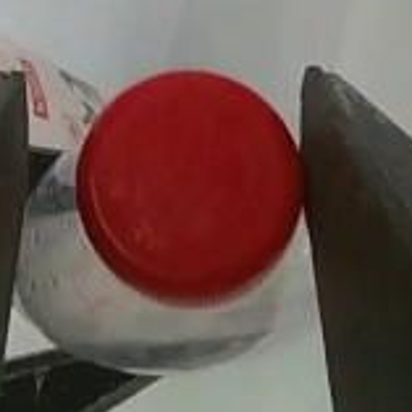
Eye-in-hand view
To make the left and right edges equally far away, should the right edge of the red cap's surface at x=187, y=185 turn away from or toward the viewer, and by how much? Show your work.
Normal (right, down, forward): [0.01, -0.12, -0.99]
Result: 0°
